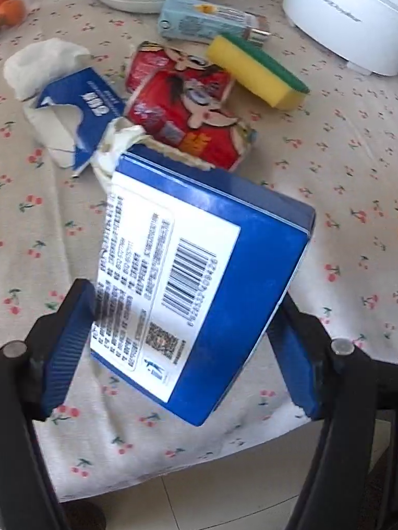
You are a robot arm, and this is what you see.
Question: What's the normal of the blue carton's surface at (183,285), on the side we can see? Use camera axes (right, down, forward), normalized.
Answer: [-0.39, 0.40, -0.82]

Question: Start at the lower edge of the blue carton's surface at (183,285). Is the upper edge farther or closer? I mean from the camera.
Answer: closer

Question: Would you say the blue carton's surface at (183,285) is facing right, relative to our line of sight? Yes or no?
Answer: no

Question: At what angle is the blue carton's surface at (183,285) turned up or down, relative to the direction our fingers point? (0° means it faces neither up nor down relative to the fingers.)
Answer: down by 1 degree

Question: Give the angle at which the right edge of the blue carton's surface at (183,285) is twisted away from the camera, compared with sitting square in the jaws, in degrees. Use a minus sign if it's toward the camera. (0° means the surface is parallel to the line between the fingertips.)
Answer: -28

